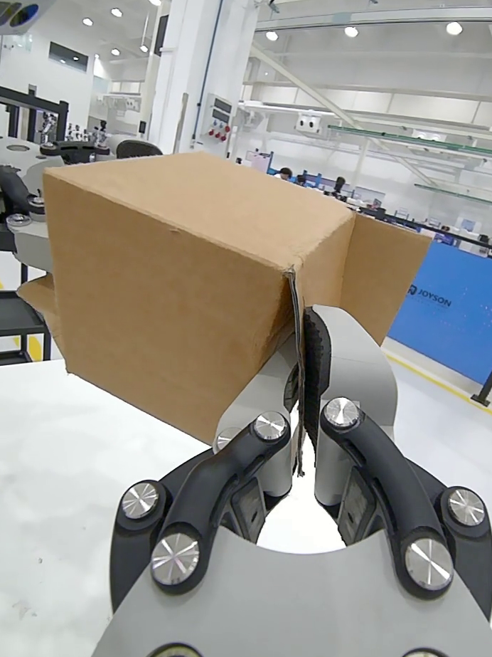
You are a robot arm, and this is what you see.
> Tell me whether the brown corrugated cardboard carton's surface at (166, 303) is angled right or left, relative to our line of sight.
left
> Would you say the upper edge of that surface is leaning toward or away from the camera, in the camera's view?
toward
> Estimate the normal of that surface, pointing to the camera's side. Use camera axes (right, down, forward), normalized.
[-0.47, 0.45, -0.76]
